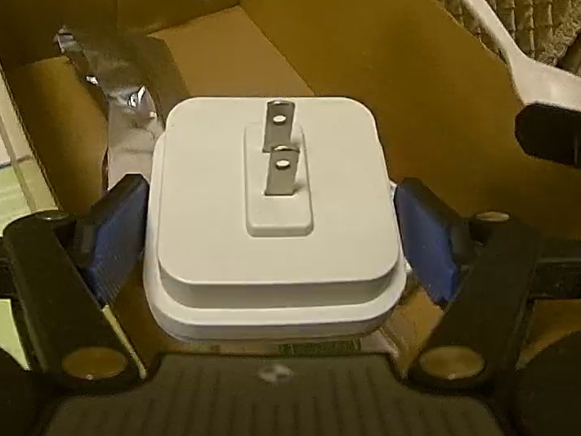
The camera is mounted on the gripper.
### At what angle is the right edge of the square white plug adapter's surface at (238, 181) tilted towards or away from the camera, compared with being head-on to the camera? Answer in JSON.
{"direction": "none", "degrees": 0}

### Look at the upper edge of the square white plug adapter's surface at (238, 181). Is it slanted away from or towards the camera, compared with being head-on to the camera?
away

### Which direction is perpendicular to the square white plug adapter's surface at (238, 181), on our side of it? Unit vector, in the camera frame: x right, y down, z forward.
(0.07, -0.51, -0.86)

